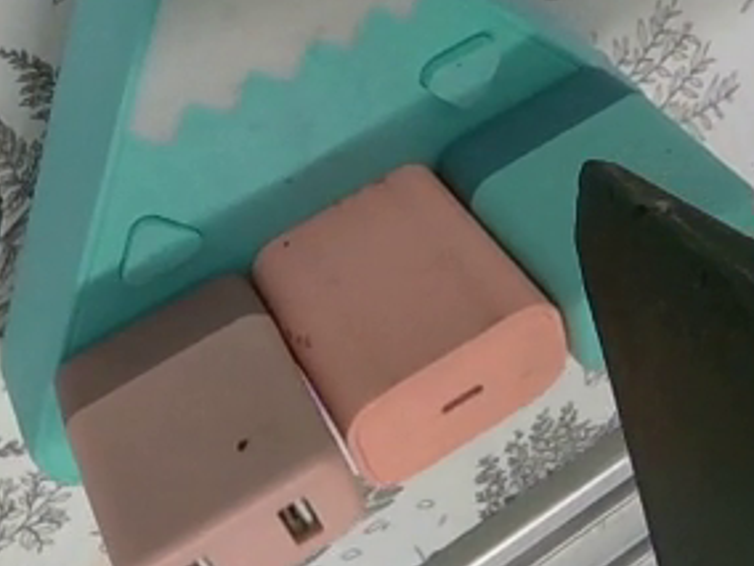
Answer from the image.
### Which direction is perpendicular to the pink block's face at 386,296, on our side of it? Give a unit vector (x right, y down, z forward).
[-0.27, -0.51, -0.82]

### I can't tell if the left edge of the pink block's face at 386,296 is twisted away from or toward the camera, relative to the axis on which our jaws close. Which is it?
away from the camera

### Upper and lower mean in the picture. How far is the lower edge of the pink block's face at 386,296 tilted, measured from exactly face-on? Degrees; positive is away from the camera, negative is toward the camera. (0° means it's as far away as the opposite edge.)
-31

